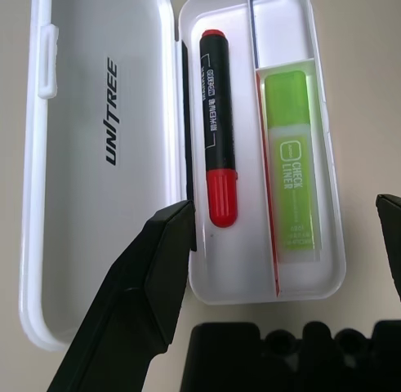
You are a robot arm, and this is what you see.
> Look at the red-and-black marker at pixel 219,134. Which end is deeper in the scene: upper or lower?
The upper end.
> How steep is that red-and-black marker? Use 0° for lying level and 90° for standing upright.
2°.
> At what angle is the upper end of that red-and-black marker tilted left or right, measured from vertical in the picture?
4° left.
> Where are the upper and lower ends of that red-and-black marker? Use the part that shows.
213,30 and 225,227
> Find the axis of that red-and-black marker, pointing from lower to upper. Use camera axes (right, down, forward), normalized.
[-0.05, -0.98, 0.19]
